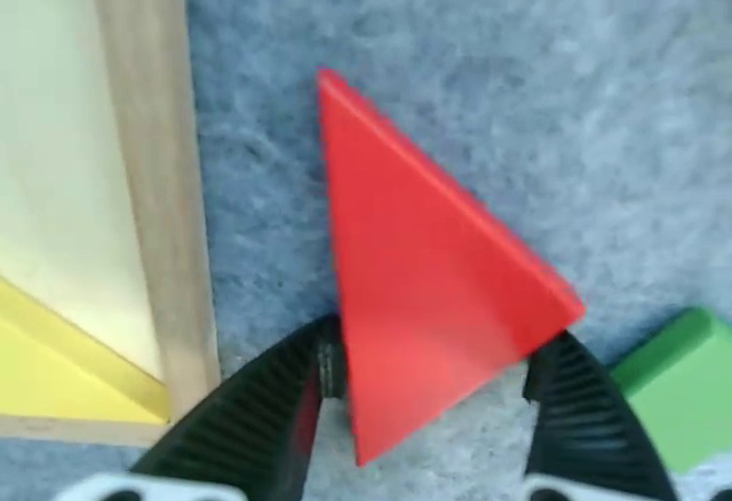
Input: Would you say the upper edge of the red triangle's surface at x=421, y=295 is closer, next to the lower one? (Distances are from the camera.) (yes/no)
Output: Yes.
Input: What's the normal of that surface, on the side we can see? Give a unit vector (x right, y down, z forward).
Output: (-0.01, 0.54, -0.84)
